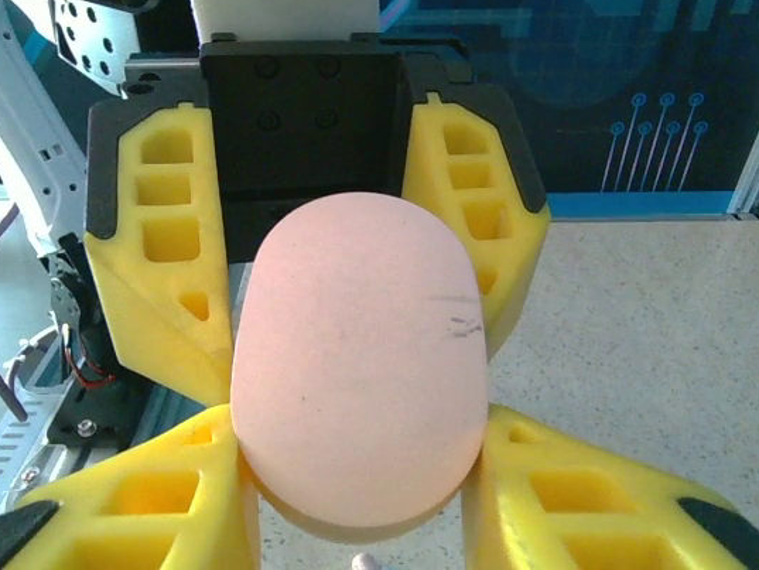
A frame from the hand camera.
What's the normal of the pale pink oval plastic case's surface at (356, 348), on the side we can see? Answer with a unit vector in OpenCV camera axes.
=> [0.09, -0.43, -0.90]
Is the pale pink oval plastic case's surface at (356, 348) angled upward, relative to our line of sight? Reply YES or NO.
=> YES
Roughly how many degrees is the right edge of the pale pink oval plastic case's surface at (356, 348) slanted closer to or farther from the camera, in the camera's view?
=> farther by 3 degrees
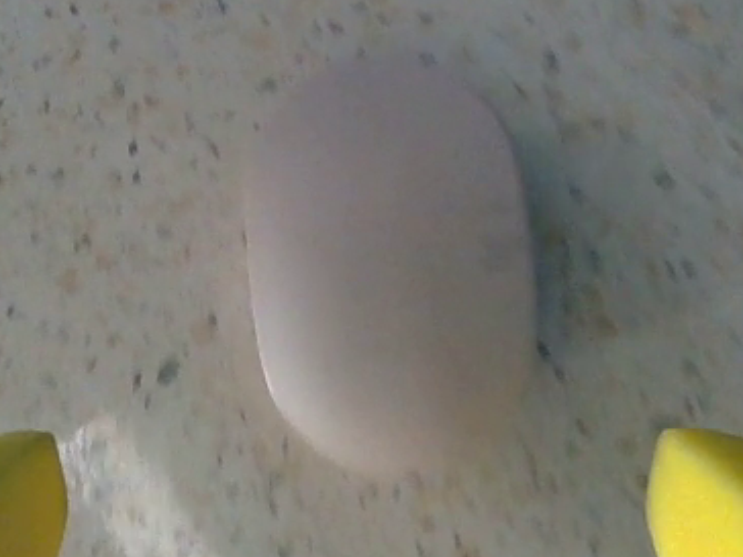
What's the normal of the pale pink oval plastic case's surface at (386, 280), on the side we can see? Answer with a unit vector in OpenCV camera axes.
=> [-0.19, 0.10, -0.98]
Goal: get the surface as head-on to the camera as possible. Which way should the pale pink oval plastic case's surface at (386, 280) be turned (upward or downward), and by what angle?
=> turn it up by 6 degrees
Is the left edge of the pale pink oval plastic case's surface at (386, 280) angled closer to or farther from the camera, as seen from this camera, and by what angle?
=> farther by 10 degrees
